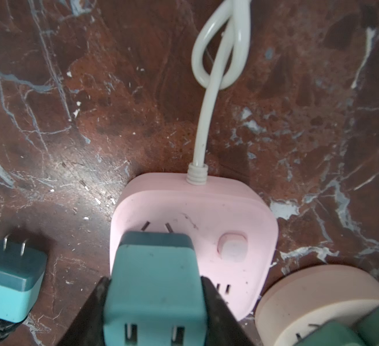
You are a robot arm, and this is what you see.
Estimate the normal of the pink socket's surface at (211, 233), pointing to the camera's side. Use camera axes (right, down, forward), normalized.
x=0.14, y=0.33, z=-0.93
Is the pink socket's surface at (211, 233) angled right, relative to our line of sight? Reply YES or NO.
YES
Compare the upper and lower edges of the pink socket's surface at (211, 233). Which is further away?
Lower.
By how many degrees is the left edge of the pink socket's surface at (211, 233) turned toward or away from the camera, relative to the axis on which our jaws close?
3° away.
